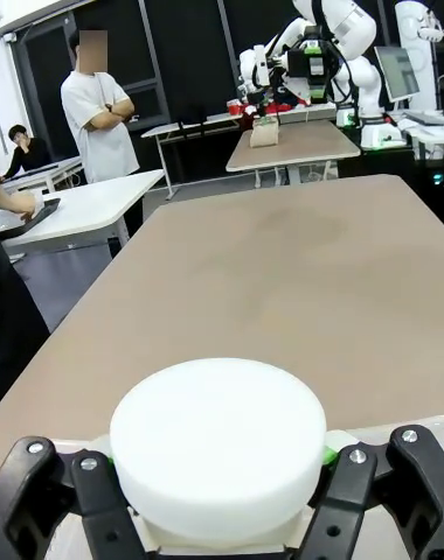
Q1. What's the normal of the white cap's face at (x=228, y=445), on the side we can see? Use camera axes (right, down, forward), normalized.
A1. x=-0.08, y=-0.87, z=-0.49

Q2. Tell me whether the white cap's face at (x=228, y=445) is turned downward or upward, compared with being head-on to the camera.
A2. up

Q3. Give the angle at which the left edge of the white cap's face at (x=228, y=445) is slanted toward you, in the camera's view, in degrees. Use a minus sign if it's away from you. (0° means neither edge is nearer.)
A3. -5

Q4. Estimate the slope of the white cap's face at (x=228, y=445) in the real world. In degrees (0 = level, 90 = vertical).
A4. 6 deg

